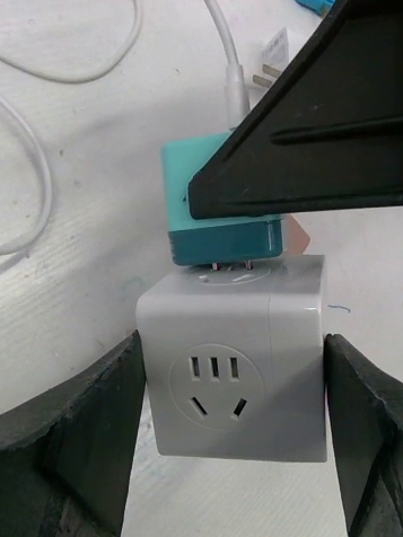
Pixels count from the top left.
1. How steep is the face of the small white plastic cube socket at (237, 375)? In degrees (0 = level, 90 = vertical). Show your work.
Normal (right, down, forward): x=-0.29, y=0.14, z=-0.95
Up: x=0.43, y=-0.22, z=-0.88
Result: 47°
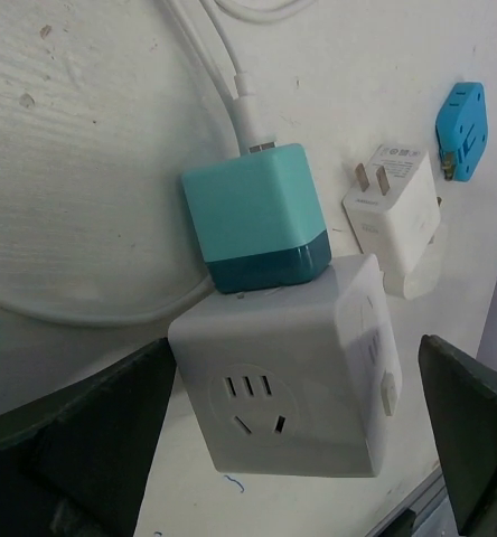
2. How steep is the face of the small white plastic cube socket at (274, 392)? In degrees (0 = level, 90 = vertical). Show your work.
Normal (right, down, forward): x=-0.39, y=0.29, z=-0.87
Up: x=0.69, y=0.23, z=-0.69
Result: 66°
